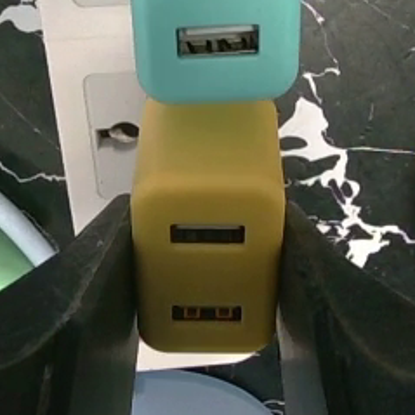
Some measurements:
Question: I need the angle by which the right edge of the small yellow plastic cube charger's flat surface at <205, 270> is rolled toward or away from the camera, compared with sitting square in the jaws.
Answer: Toward by 2 degrees

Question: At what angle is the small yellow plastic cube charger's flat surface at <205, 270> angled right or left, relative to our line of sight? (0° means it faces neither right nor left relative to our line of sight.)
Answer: Left by 4 degrees

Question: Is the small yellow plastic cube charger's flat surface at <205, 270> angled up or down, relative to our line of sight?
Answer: Down

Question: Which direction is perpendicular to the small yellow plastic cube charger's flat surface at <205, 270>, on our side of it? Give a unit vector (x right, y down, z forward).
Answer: (-0.05, 0.56, -0.82)

